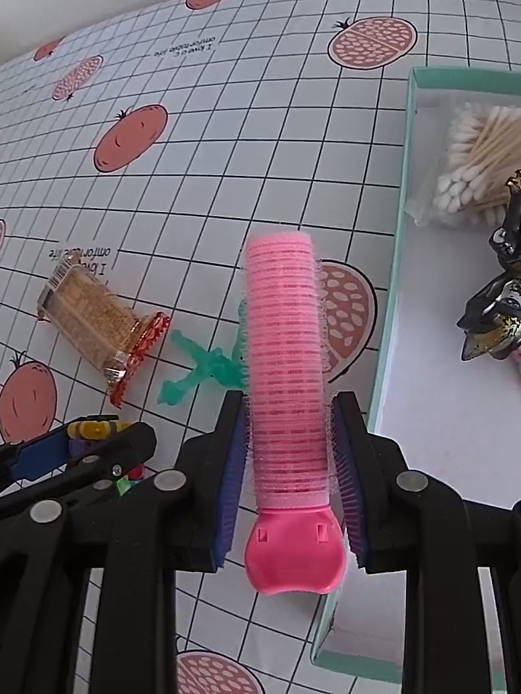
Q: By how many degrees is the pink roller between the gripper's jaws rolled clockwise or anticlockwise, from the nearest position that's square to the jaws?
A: Anticlockwise by 4°.
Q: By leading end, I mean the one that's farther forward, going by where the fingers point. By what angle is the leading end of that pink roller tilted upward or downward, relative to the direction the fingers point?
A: Up by 61°.
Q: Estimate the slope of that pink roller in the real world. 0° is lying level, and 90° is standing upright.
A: 7°.
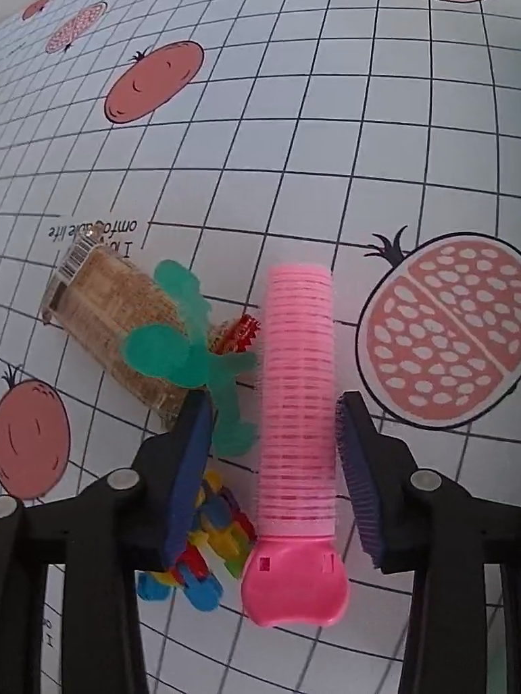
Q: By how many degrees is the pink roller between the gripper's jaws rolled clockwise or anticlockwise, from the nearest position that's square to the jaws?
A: Clockwise by 3°.
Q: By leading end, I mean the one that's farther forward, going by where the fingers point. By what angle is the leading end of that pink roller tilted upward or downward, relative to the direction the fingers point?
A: Up by 49°.
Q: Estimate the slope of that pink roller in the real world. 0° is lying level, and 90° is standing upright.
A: 9°.
